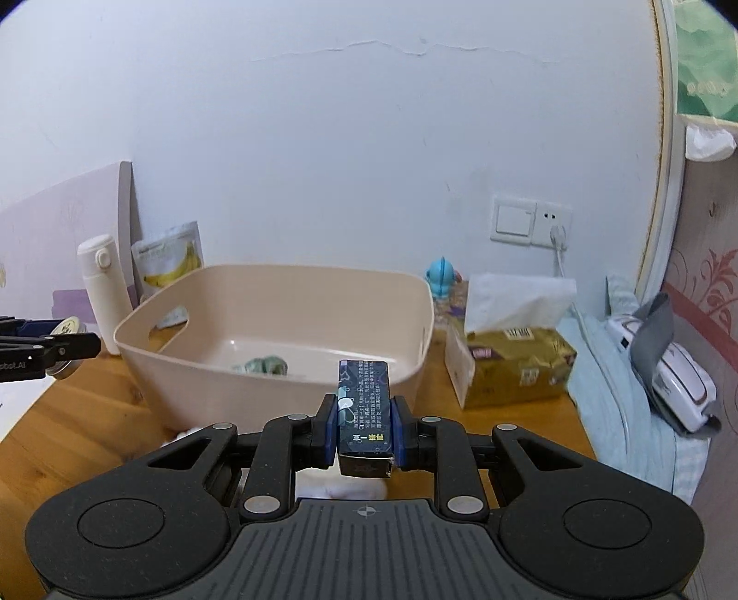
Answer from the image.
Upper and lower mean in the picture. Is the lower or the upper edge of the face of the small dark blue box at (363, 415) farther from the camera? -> upper
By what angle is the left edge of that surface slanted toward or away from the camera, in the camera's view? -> toward by 2 degrees
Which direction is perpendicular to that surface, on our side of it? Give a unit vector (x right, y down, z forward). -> x=0.04, y=-0.80, z=-0.60
